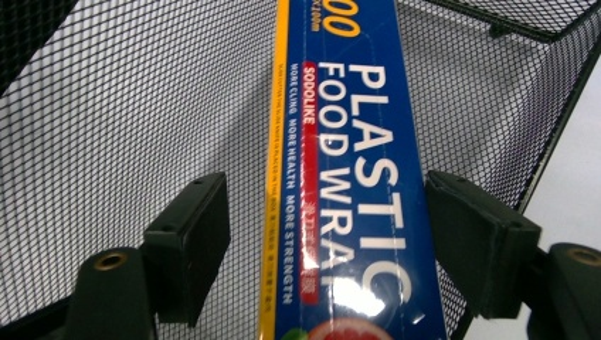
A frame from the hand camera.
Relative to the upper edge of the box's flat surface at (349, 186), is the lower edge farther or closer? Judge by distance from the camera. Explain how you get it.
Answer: Normal (right, down, forward): x=0.05, y=-0.40, z=-0.91
Result: Closer
